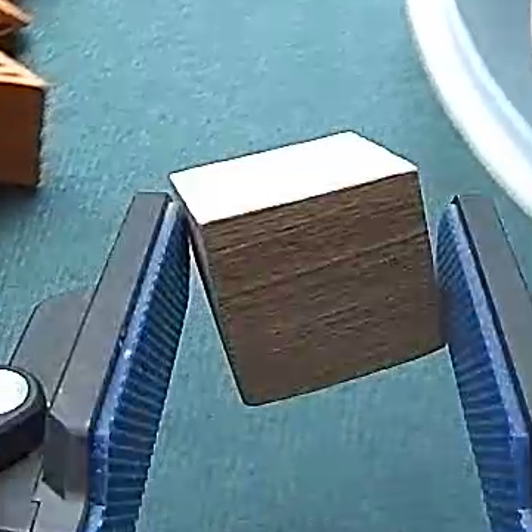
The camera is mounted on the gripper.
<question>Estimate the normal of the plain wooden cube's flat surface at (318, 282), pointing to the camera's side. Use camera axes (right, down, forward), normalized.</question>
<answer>[0.19, 0.36, -0.91]</answer>
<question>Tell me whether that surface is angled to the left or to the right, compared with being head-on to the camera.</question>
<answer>Right.</answer>
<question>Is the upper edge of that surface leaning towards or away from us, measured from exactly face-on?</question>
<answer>Towards.</answer>
